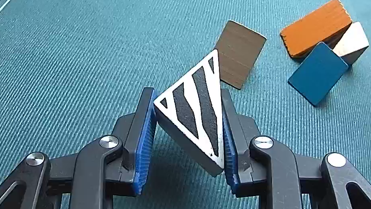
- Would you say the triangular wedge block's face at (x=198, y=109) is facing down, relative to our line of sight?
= no
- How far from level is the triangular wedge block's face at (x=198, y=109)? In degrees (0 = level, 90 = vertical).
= 5 degrees
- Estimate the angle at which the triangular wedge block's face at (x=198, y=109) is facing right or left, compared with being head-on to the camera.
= right by 8 degrees
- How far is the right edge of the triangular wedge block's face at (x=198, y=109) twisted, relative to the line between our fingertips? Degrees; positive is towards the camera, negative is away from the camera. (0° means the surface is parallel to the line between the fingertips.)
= -3
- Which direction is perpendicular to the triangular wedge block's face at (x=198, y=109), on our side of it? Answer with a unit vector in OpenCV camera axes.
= (0.08, -0.38, -0.92)
